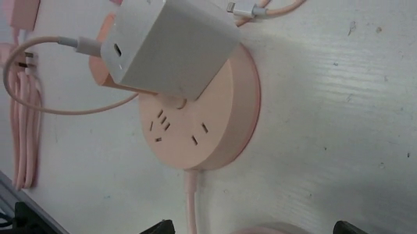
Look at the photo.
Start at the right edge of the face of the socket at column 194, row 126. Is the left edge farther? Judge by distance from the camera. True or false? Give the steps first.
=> Normal (right, down, forward): (-0.70, -0.09, -0.70)
Result: True
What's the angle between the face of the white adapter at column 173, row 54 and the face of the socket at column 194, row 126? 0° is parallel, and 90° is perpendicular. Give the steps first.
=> Normal (right, down, forward): (0.40, 0.76, -0.51)
Other normal: (-0.70, -0.09, -0.70)
Result: 89°
